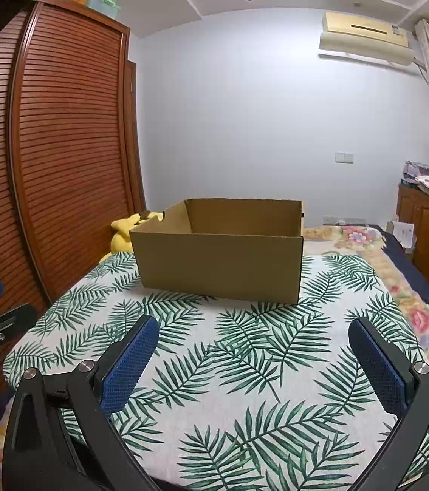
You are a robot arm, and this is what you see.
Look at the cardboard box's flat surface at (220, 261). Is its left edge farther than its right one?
yes

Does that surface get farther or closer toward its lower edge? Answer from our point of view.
farther

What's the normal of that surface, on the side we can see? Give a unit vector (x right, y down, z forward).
x=-0.32, y=0.45, z=-0.83

